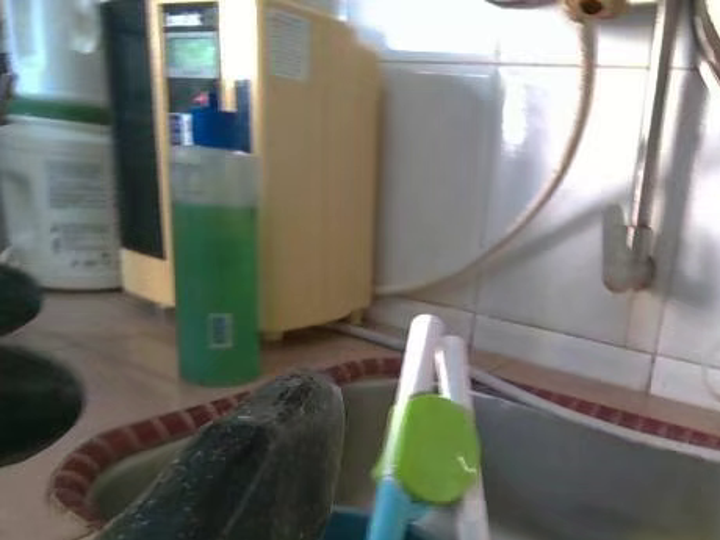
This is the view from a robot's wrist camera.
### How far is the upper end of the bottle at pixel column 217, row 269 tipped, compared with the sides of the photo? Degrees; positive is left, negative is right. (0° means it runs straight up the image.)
2

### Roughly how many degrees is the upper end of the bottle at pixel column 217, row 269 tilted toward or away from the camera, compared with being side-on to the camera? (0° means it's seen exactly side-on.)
toward the camera by 9 deg

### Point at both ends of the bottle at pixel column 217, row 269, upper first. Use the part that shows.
column 212, row 147 and column 221, row 385

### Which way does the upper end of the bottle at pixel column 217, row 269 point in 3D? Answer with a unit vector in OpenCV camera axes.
x=0.04, y=-0.99, z=-0.14

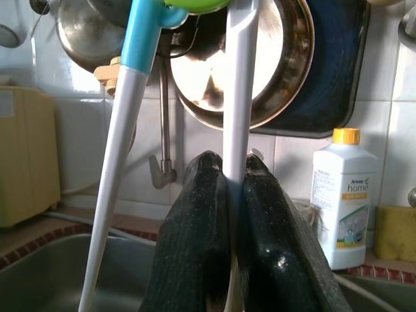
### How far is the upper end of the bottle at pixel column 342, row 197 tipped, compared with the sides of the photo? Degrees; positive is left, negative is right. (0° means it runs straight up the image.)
-2

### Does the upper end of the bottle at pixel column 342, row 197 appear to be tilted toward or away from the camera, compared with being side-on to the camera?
toward the camera

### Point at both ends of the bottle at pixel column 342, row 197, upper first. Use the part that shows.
column 344, row 128 and column 340, row 271

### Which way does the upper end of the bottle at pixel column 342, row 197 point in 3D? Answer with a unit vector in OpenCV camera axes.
x=0.00, y=-1.00, z=-0.08

